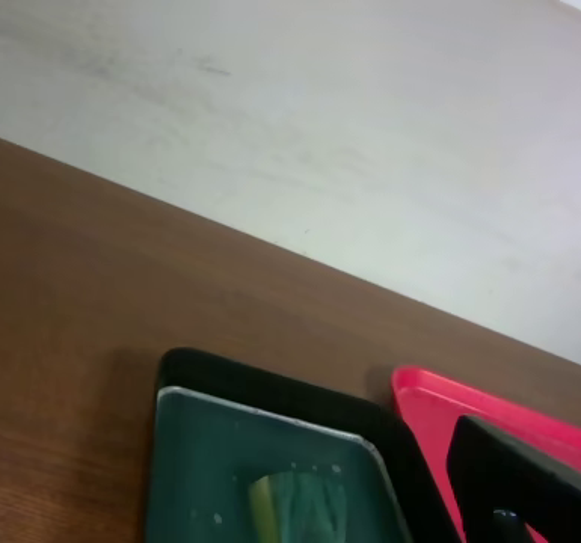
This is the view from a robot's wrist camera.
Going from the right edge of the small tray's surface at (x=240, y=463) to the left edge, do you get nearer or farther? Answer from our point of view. Nearer
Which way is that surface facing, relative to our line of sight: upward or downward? Up
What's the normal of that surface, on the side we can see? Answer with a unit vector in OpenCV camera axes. x=0.43, y=-0.79, z=-0.44
